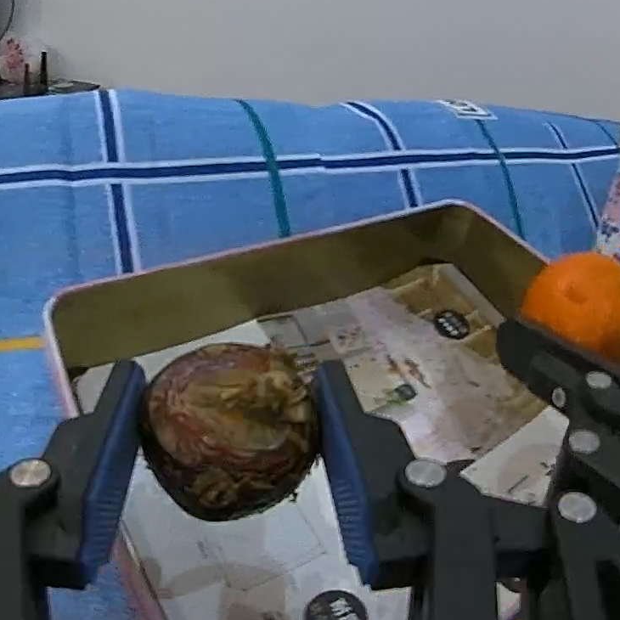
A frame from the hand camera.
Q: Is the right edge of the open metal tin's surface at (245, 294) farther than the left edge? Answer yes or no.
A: Yes.
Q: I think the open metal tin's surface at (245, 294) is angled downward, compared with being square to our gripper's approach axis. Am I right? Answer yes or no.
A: Yes.
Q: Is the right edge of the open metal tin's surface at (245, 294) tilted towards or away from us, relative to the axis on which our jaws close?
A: Away from us.
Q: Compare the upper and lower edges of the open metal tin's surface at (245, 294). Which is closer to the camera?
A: The upper edge.
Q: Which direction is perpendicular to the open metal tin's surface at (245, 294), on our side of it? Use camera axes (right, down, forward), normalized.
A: [0.54, 0.66, -0.53]
